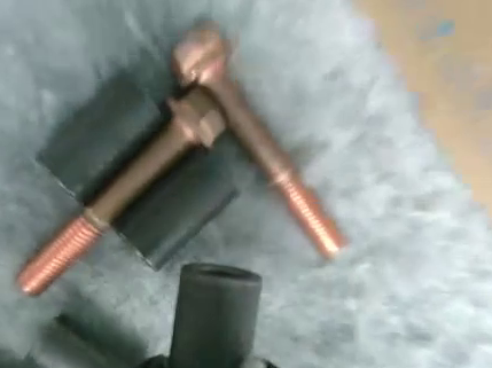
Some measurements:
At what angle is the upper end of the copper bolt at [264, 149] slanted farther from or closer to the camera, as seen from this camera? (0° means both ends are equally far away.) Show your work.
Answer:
Ends: upper [186, 35]; lower [336, 253]
Axis, lower to upper (right, down, forward): (-0.58, -0.80, -0.14)
Result: Closer by 7 deg
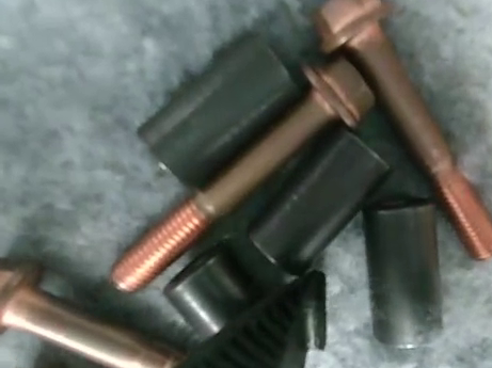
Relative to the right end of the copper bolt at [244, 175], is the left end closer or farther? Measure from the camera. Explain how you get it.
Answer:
Ends: left [116, 285]; right [359, 75]
Axis, right to left (right, down, forward): (-0.73, 0.65, 0.22)
Result: Farther
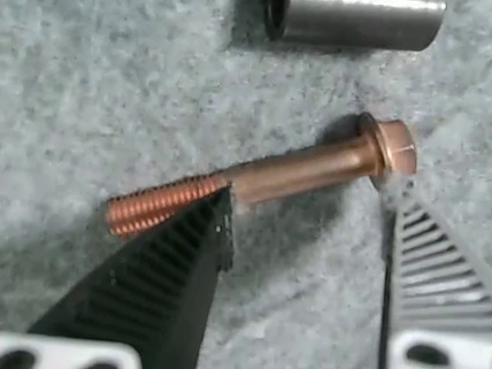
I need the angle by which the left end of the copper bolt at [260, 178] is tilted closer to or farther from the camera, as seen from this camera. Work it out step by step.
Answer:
Ends: left [104, 213]; right [413, 144]
Axis, right to left (right, down, forward): (-0.97, 0.22, -0.07)
Result: Closer by 6 deg
